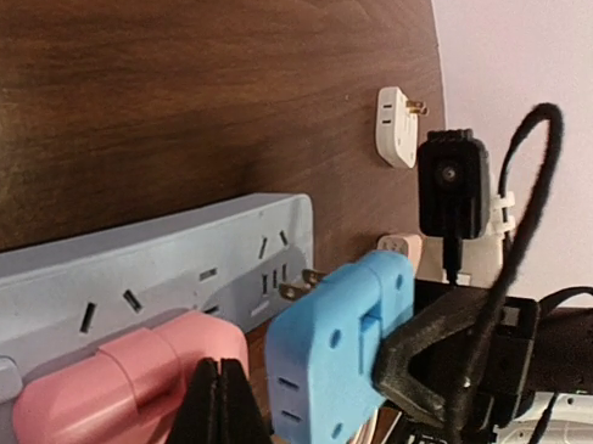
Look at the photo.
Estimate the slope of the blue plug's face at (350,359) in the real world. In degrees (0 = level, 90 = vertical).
9°
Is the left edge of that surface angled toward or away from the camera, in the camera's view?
Toward
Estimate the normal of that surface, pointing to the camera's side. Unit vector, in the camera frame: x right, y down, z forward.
[0.77, 0.06, -0.64]
